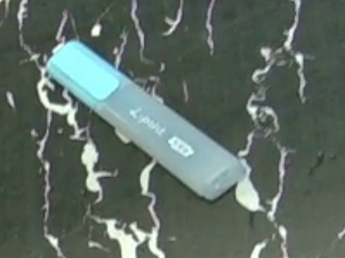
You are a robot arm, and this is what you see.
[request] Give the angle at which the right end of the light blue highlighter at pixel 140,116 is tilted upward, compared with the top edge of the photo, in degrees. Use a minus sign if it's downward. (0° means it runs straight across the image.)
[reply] -37
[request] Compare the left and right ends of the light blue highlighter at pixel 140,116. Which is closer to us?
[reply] Right
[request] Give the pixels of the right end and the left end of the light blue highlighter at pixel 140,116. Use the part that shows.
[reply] 233,186 and 55,52
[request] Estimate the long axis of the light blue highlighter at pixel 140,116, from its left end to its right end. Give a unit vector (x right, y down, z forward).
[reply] (0.71, 0.62, -0.33)
